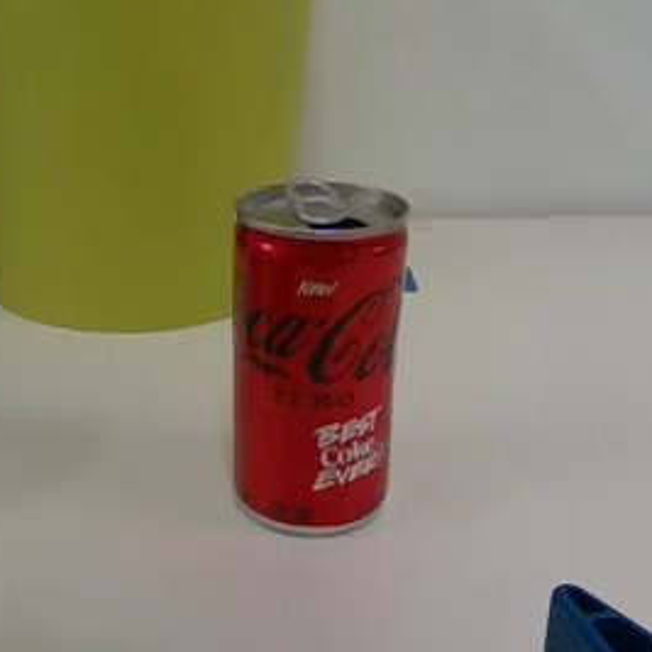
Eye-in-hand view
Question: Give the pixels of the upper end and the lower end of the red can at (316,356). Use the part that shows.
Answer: (314,181) and (318,531)

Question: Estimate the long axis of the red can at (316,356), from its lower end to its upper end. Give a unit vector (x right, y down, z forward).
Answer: (-0.01, -0.91, -0.41)

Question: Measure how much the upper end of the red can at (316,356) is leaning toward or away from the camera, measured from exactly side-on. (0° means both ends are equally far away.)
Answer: 27° toward the camera

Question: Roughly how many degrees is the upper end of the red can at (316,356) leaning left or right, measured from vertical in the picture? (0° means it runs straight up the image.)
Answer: 1° left

